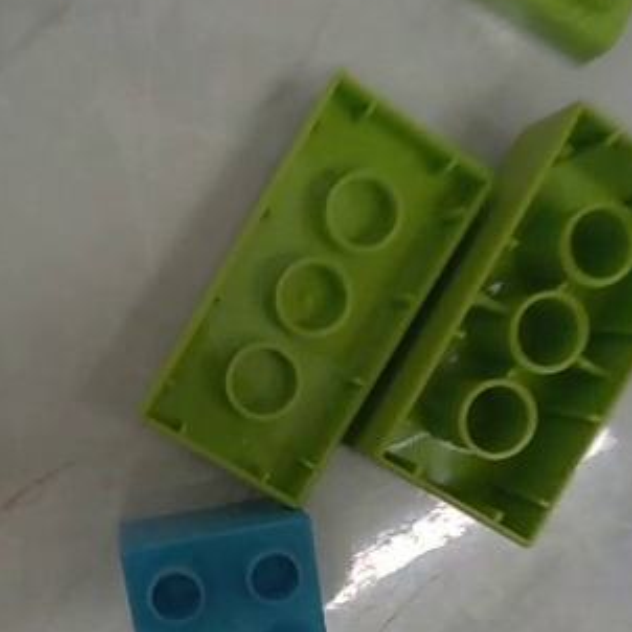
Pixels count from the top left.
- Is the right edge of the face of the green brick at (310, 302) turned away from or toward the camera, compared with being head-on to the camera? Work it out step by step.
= Normal (right, down, forward): x=0.21, y=-0.03, z=-0.98
Result: away from the camera
